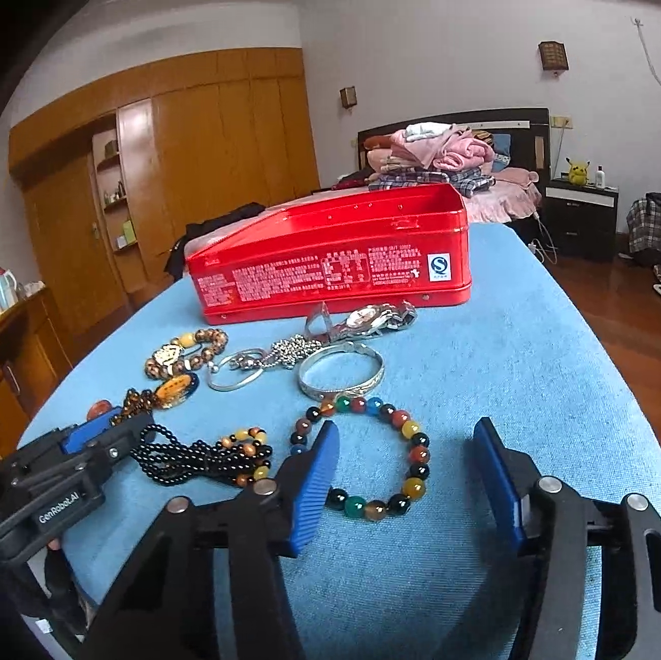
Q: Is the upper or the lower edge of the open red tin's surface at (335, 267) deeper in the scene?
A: The lower edge
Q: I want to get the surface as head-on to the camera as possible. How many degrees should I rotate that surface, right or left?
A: Turn it 17° right
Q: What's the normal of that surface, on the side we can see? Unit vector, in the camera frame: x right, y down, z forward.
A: (-0.28, 0.51, -0.81)
